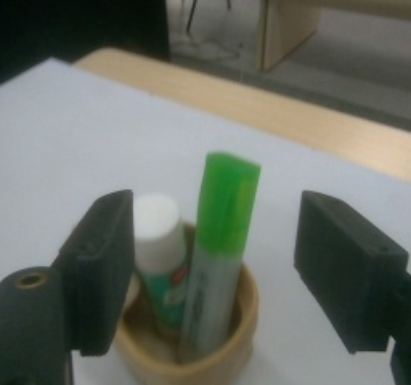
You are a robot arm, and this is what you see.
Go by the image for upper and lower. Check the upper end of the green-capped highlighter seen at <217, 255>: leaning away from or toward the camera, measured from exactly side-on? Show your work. Ends: upper <234, 154>; lower <198, 365>
Axis, lower to upper (right, down, forward): [0.14, -0.95, -0.29]
Result: toward
